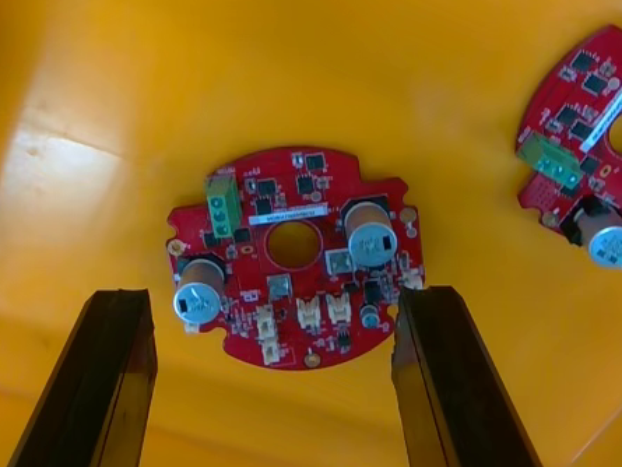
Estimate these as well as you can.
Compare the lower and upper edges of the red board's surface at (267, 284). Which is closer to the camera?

upper

